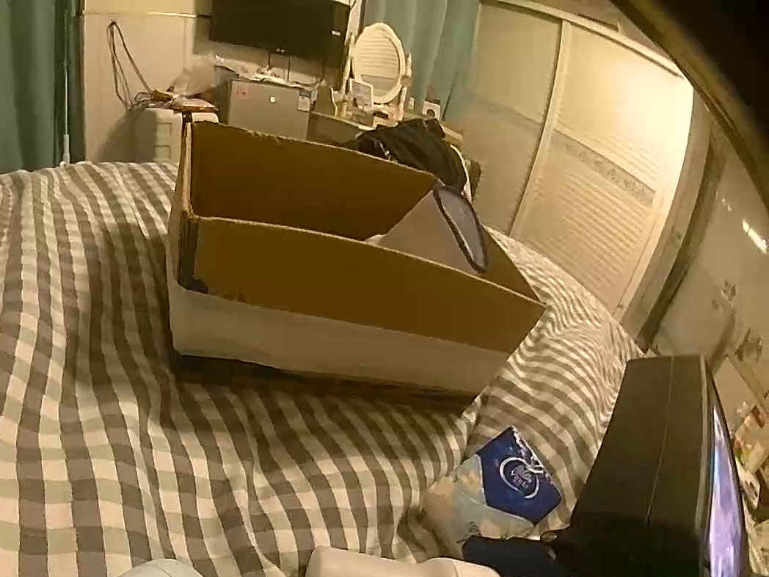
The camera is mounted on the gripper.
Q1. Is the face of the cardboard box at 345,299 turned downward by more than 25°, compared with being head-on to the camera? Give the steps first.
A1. Normal (right, down, forward): (0.32, 0.55, -0.77)
Result: yes

